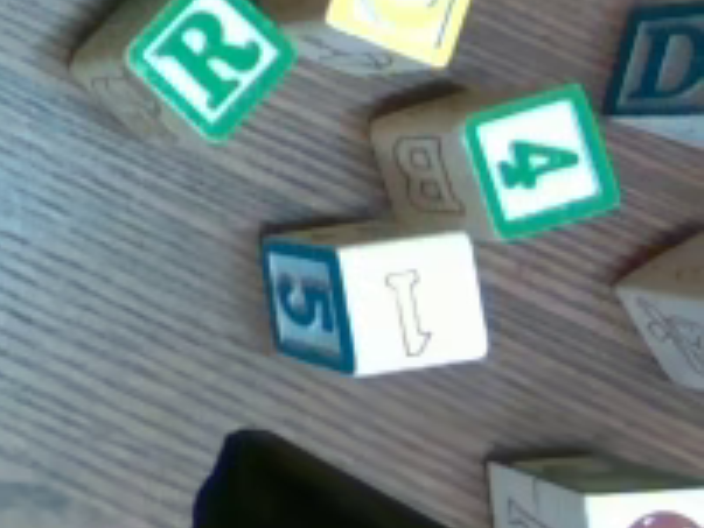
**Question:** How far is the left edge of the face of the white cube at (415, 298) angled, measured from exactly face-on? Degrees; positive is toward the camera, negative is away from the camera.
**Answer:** 36

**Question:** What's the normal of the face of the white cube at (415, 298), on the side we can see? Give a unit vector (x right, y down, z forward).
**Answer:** (0.56, 0.09, -0.82)

